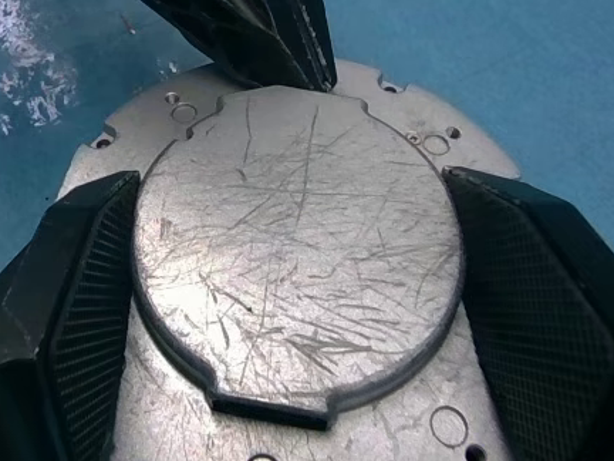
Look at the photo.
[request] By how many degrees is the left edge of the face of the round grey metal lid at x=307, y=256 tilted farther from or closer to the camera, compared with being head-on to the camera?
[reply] 5 degrees closer.
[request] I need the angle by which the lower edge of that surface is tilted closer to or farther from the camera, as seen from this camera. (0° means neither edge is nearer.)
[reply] 28 degrees closer.
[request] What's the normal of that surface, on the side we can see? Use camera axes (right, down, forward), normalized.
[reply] x=0.07, y=-0.51, z=-0.86
